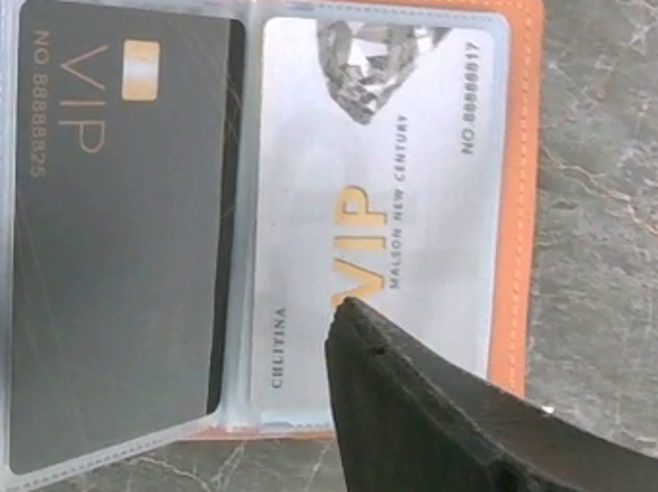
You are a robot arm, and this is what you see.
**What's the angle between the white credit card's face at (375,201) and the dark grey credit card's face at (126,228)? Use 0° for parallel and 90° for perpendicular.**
30 degrees

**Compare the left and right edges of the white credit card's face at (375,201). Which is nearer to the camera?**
the left edge

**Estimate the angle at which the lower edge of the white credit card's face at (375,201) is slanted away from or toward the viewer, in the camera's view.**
9 degrees away from the viewer

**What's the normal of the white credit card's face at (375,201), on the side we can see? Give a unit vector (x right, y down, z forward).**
[0.36, 0.20, -0.91]

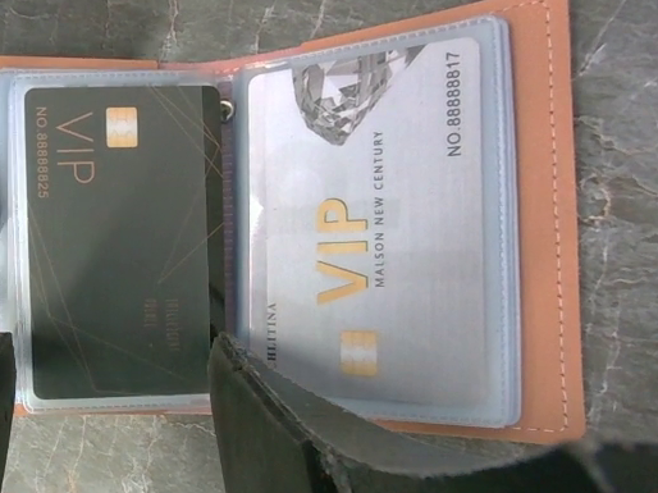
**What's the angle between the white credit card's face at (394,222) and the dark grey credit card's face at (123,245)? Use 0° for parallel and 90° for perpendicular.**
22 degrees

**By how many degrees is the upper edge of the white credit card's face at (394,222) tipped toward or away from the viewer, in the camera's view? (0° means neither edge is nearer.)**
5 degrees away from the viewer

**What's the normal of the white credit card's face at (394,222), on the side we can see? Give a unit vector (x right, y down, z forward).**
[-0.08, -0.05, -1.00]

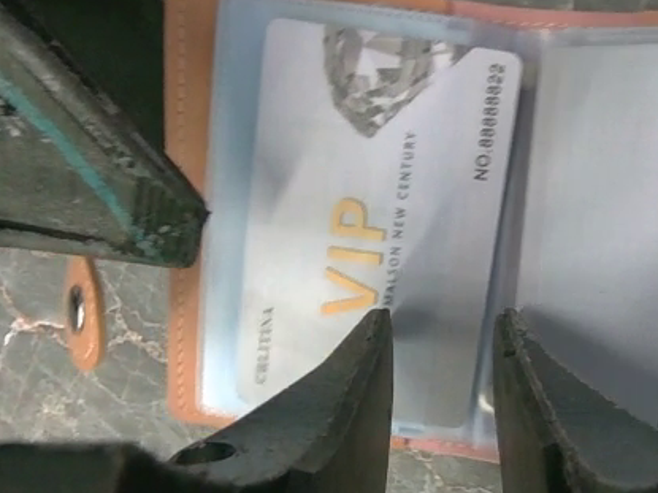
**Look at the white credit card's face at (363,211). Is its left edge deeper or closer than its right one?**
deeper

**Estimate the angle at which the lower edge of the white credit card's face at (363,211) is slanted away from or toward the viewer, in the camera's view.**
7 degrees away from the viewer

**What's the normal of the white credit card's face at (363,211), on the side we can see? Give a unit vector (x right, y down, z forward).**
[-0.20, 0.18, -0.96]

